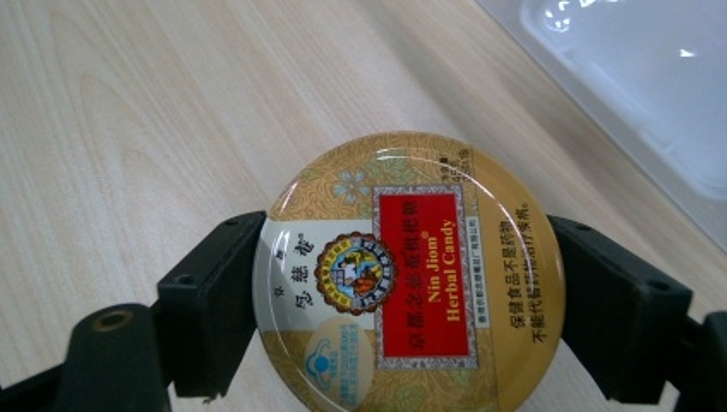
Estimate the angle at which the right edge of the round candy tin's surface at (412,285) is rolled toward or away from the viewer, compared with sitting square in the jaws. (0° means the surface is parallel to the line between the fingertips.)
3 deg toward the viewer
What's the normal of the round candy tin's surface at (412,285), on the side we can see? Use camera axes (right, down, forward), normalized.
[-0.04, -0.21, -0.98]
